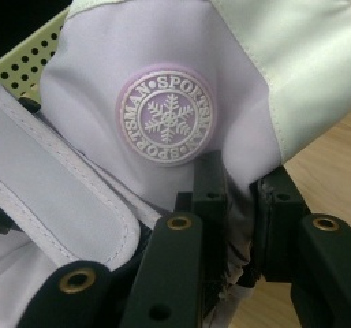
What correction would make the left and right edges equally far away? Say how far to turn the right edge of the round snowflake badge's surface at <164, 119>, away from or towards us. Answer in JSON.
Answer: {"turn": "none", "degrees": 0}
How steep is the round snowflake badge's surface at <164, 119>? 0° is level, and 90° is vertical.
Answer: 57 degrees.
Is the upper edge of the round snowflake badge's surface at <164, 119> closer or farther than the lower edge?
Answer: Closer.
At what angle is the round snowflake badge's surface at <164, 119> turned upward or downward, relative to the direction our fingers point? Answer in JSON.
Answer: {"direction": "down", "degrees": 4}
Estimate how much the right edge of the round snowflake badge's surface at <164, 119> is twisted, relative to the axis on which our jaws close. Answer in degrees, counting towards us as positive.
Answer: -8
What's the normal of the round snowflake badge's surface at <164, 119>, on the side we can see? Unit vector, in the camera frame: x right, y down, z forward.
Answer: x=0.04, y=0.38, z=-0.92
